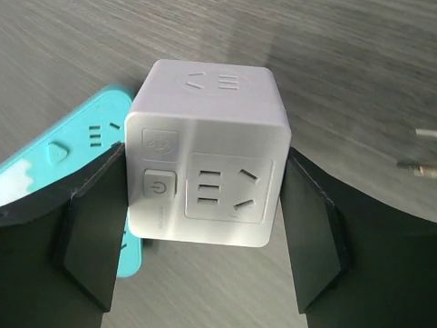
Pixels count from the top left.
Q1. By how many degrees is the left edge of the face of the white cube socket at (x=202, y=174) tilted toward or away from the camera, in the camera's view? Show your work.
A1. Normal (right, down, forward): (-0.05, 0.49, -0.87)
Result: away from the camera by 6°

